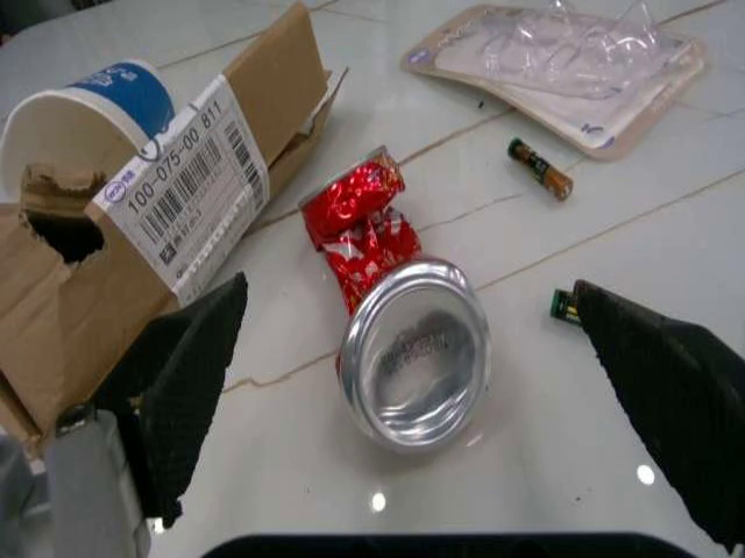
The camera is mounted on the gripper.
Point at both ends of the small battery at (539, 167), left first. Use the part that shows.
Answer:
(510, 142) and (570, 194)
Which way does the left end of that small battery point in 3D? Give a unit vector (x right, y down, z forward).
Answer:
[-0.43, -0.62, 0.65]
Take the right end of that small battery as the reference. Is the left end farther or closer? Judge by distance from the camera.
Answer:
Farther.
